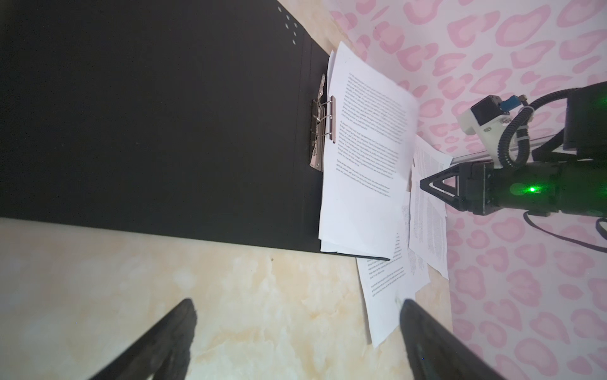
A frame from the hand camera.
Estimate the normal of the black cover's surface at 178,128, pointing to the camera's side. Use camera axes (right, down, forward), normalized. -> [0.71, -0.17, -0.68]
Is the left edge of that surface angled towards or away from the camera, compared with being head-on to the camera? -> Towards
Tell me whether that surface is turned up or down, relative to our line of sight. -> Up
